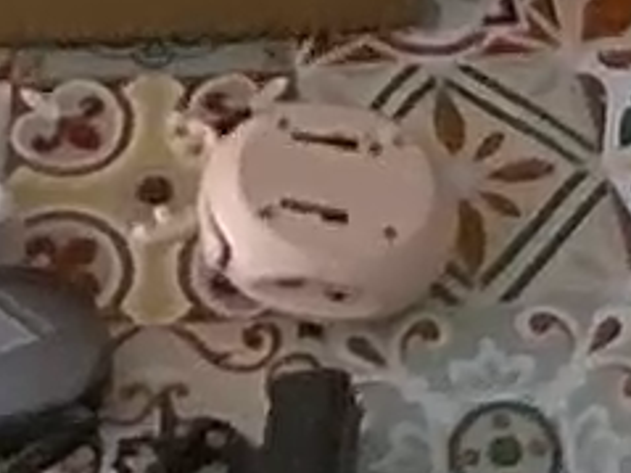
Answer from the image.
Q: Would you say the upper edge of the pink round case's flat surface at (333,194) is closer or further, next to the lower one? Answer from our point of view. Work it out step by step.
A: Normal (right, down, forward): (0.14, -0.61, -0.78)
Result: further
